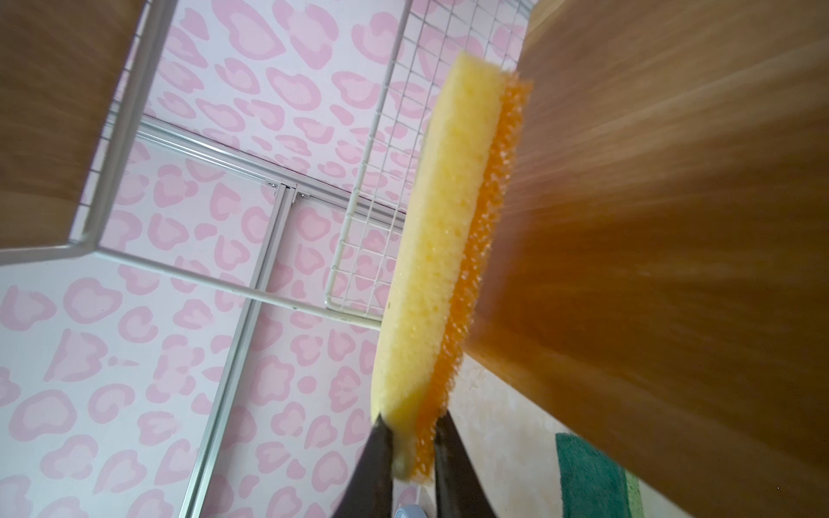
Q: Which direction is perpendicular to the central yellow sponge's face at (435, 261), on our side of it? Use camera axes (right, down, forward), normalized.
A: x=-0.03, y=0.06, z=-1.00
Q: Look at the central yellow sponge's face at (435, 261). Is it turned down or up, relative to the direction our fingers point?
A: up
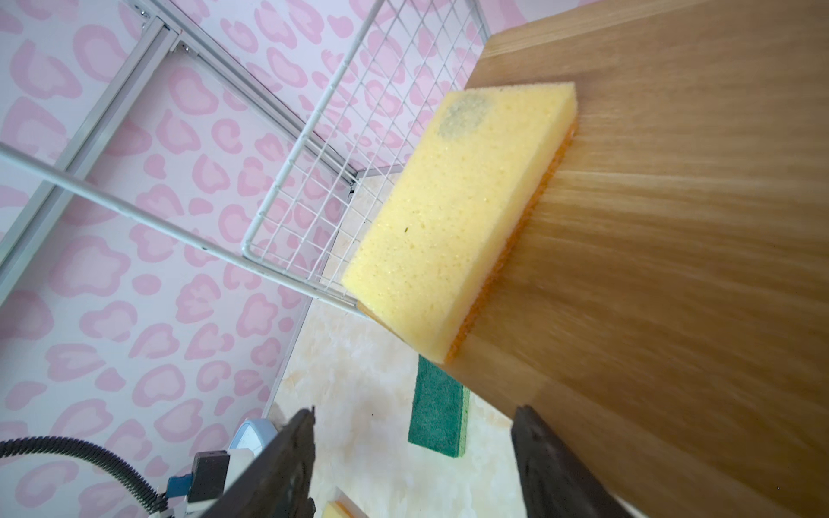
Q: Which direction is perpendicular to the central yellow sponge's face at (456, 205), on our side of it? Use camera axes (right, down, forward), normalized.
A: x=-0.52, y=-0.40, z=-0.75
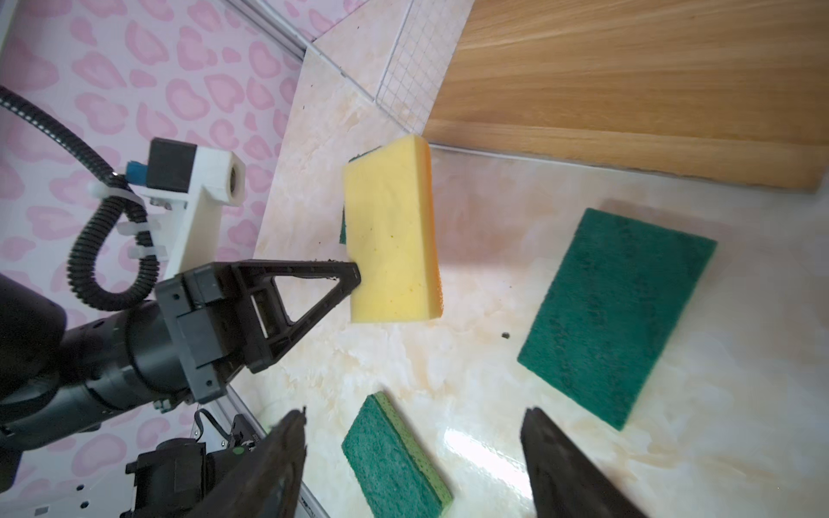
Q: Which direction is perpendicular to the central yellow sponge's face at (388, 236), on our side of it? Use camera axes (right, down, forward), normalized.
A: x=-0.60, y=-0.03, z=-0.80
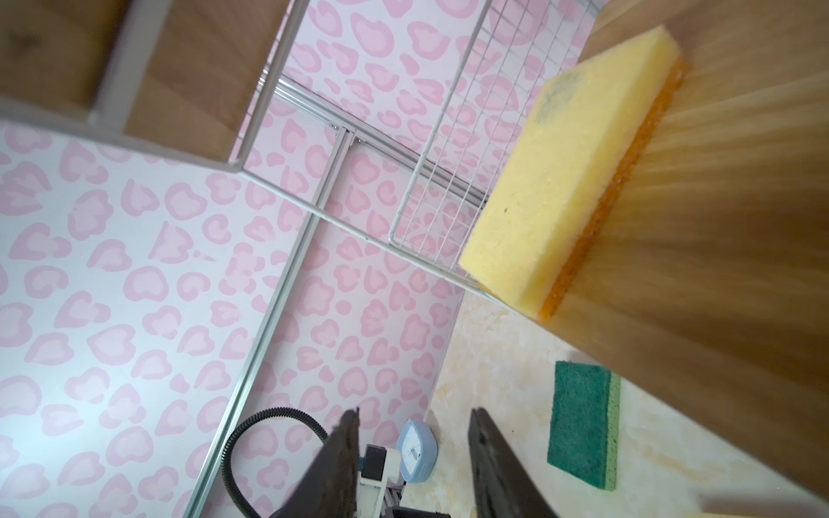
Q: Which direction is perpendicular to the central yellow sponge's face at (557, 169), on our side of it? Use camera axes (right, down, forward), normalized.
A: x=-0.87, y=-0.38, z=-0.30
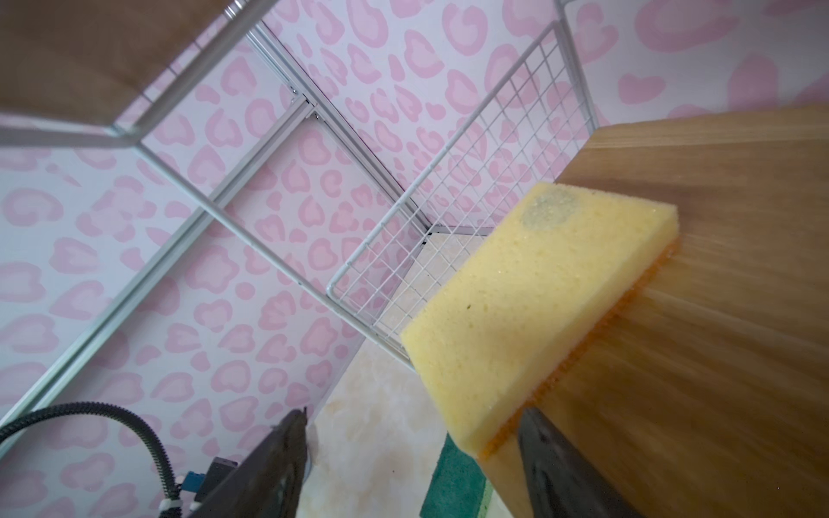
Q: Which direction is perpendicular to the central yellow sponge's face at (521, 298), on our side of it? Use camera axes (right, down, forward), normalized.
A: x=-0.62, y=-0.60, z=-0.50
